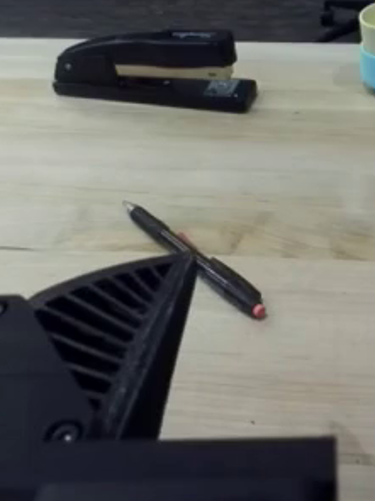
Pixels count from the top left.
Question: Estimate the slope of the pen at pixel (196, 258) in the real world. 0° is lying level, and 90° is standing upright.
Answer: 0°

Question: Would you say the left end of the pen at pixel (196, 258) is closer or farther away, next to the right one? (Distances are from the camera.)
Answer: farther away

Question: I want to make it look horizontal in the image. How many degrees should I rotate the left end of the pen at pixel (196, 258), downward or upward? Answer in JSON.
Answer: {"turn": "down", "degrees": 38}

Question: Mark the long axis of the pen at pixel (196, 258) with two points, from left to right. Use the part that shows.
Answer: (123, 202) and (267, 313)

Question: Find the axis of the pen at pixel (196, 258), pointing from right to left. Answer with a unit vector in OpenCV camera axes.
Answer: (-0.60, -0.48, 0.64)

